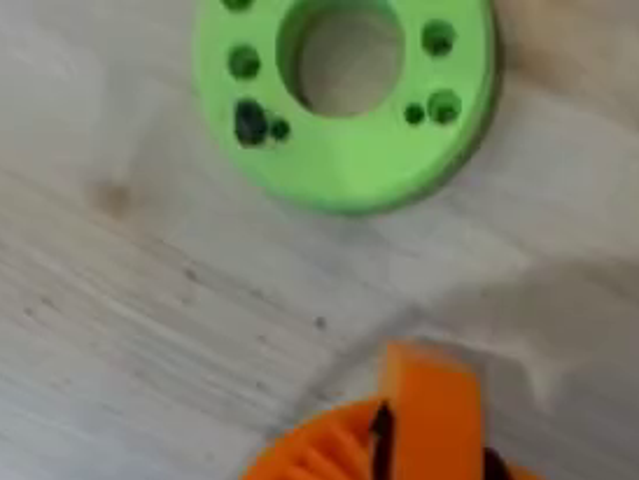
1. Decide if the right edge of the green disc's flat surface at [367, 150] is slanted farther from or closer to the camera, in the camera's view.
Closer to the camera
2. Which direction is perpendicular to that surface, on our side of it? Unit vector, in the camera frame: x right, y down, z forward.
[-0.22, -0.07, -0.97]
